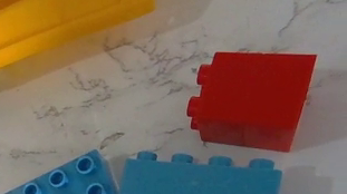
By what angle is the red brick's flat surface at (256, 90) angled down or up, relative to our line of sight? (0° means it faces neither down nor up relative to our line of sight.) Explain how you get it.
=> Normal (right, down, forward): (-0.16, -0.39, -0.91)
Result: up by 23 degrees
